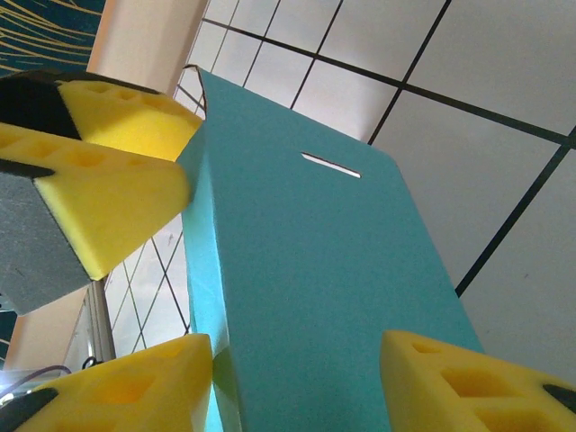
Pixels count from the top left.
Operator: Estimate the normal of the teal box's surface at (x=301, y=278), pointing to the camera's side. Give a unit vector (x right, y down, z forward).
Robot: [0.59, -0.52, -0.62]
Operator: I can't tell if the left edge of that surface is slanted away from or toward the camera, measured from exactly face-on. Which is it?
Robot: toward the camera
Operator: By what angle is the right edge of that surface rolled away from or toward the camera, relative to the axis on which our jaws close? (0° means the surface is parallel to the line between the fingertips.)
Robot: 37° away from the camera
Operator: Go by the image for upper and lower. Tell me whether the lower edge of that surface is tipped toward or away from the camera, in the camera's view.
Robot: toward the camera
